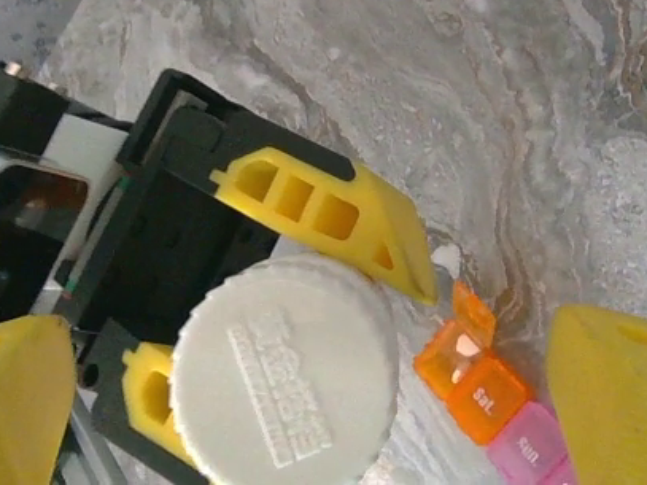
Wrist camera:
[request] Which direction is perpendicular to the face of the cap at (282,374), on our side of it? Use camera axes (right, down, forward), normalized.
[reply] (-0.04, -0.01, -1.00)
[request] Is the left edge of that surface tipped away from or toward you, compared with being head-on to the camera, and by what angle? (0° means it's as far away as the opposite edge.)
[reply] Away by 6 degrees
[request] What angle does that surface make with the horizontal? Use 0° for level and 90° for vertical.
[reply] 31 degrees
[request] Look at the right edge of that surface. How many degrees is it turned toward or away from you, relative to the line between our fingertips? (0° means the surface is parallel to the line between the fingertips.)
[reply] Toward by 4 degrees
